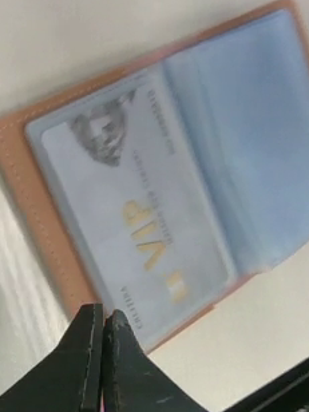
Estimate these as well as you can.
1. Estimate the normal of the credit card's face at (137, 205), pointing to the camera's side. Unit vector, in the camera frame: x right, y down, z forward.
[0.57, -0.02, -0.82]
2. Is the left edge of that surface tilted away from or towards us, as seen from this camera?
towards us
